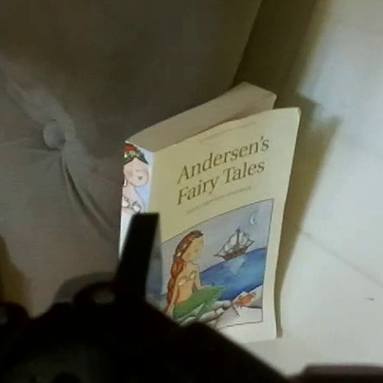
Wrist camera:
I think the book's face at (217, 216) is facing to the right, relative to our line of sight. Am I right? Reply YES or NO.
YES
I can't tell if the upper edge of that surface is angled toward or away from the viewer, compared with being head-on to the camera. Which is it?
toward
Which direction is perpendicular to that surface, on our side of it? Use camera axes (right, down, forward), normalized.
x=0.61, y=0.45, z=-0.65
